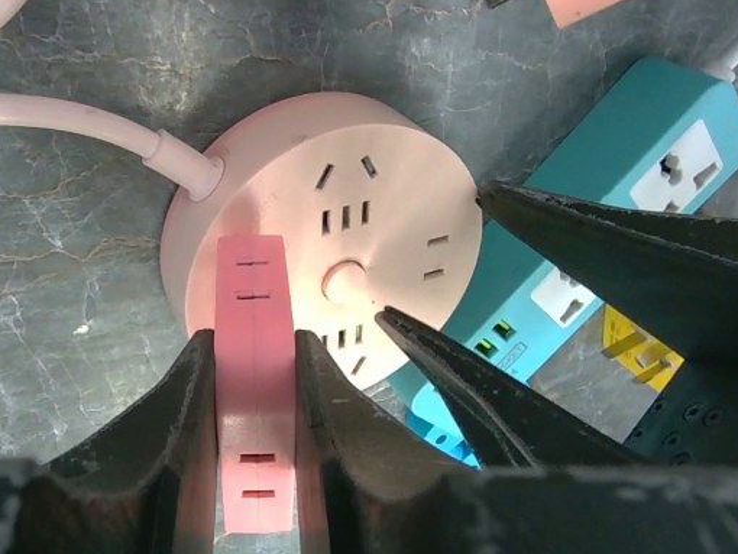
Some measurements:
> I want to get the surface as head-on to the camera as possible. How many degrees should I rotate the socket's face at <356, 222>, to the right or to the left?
turn it to the left by 32 degrees
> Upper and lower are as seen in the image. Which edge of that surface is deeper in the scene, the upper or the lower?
the lower edge
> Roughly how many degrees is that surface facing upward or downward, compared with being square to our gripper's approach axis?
upward by 19 degrees
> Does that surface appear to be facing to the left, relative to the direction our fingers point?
no
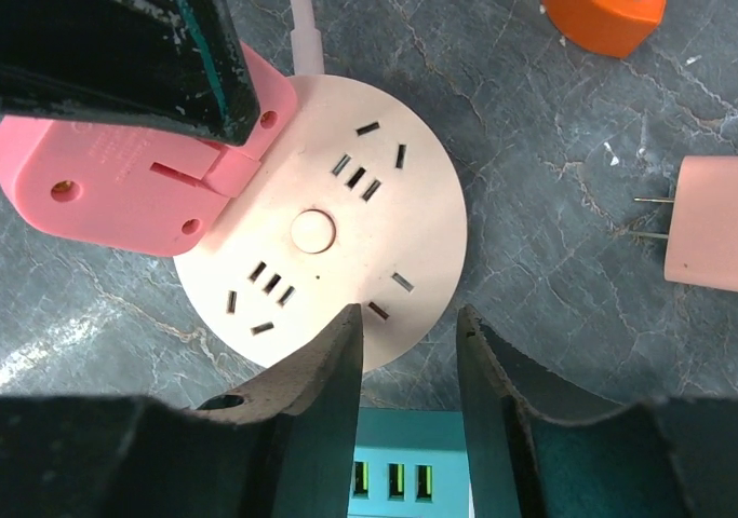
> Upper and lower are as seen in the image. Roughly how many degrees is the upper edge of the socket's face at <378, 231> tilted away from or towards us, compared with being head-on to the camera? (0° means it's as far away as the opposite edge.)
towards us by 3 degrees
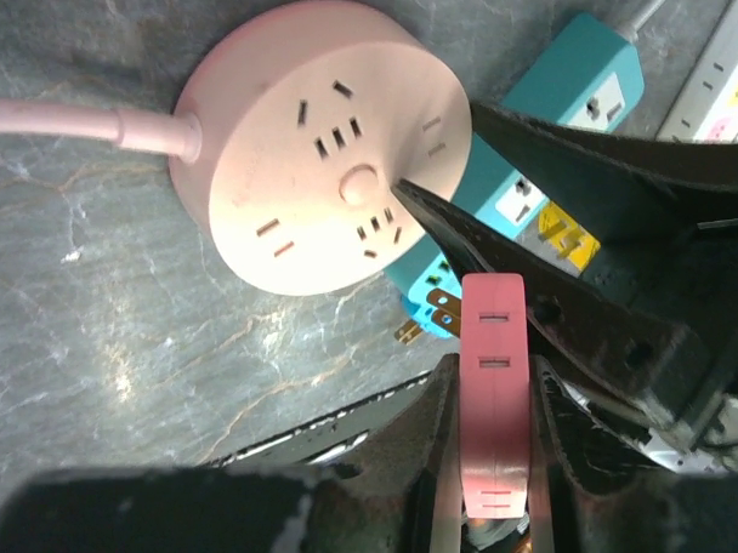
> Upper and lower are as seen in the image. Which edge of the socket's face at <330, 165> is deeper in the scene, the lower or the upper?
the lower edge
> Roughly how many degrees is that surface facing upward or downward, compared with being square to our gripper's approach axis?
downward by 8 degrees
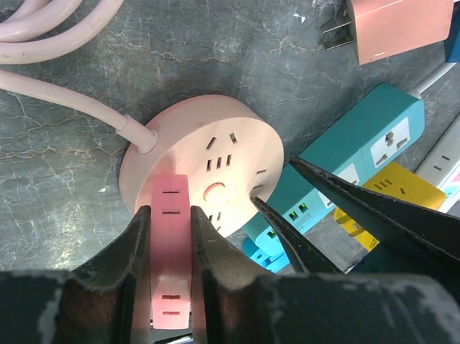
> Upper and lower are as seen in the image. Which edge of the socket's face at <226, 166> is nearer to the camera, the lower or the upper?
the upper edge
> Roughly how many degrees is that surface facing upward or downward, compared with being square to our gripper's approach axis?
upward by 13 degrees
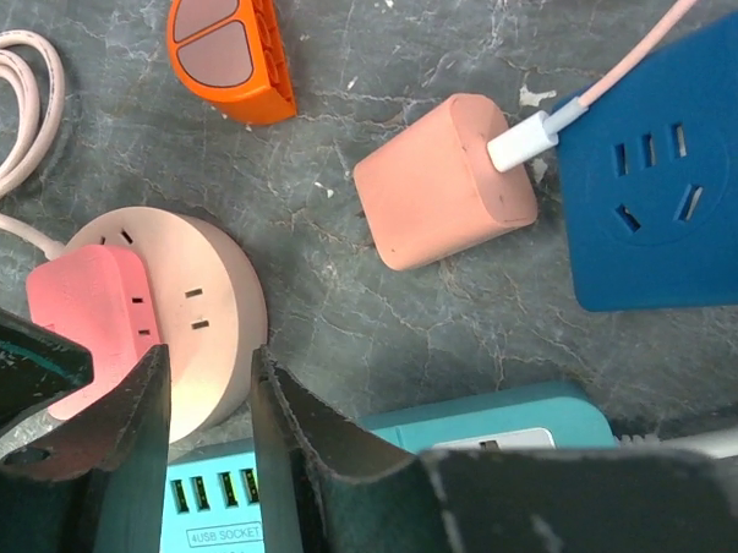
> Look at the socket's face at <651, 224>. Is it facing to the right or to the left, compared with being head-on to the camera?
to the left
